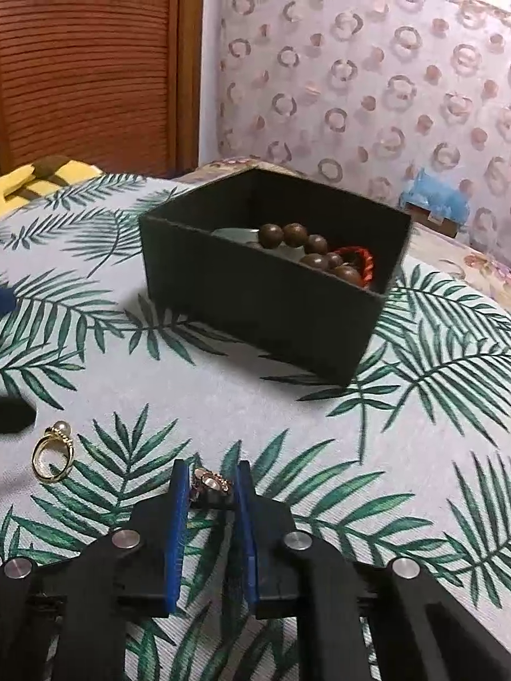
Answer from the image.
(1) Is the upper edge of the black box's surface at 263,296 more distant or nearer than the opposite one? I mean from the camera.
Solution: Nearer.
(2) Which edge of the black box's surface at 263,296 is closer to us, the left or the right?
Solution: Right.
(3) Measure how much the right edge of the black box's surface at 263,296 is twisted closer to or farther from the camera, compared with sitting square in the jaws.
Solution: 34 degrees closer.
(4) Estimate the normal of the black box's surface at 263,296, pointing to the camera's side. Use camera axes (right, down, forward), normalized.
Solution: [-0.48, 0.57, -0.66]
